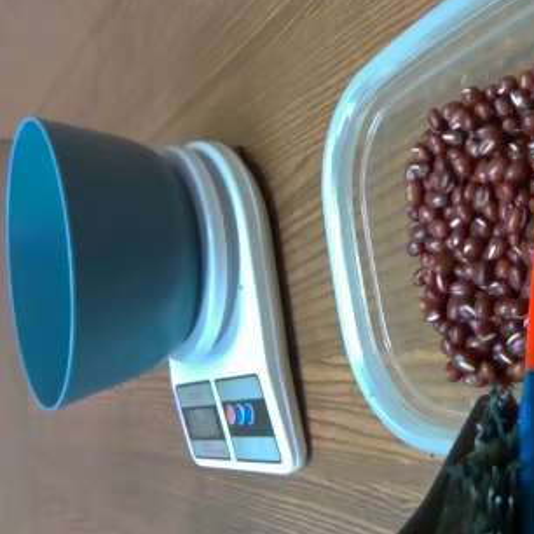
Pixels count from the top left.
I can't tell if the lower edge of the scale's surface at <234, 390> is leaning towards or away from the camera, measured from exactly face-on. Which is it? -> away
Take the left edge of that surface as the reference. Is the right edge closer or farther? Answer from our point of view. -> closer
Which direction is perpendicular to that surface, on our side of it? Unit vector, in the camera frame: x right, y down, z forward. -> [-0.88, 0.17, -0.44]
